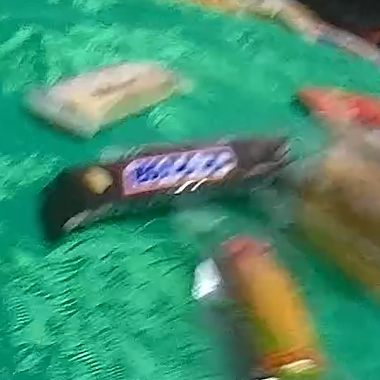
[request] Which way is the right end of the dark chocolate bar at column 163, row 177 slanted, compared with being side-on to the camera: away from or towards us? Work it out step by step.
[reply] Ends: right column 289, row 153; left column 38, row 210
Axis, left to right (right, down, forward): [0.82, -0.21, 0.53]
Result: away from us
